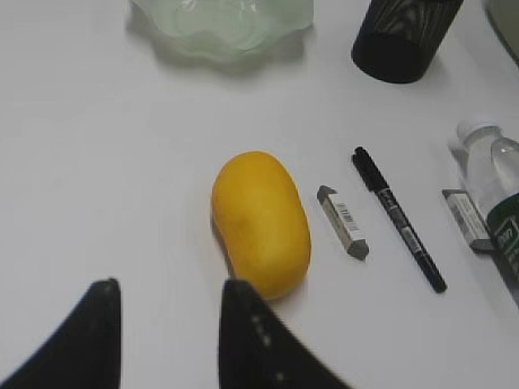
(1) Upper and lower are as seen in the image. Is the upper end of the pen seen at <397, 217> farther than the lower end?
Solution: yes
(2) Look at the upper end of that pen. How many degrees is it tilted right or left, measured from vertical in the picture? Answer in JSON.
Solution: {"direction": "left", "degrees": 32}
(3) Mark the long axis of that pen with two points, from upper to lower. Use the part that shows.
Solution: <355, 149> and <443, 291>
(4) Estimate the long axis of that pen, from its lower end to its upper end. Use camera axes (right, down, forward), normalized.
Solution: x=-0.33, y=-0.78, z=0.54
